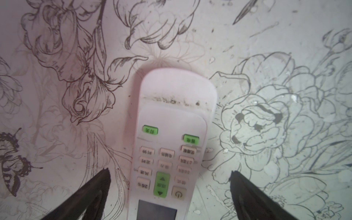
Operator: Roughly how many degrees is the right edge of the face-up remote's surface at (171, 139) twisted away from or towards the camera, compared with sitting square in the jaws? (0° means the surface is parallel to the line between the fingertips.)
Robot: 7° towards
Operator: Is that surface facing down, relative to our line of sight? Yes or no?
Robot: yes
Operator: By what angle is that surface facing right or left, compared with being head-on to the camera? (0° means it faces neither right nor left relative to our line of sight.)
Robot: 6° left
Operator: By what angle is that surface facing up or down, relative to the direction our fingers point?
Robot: 13° up
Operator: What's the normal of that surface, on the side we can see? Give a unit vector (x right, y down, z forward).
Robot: (-0.06, 0.25, -0.97)
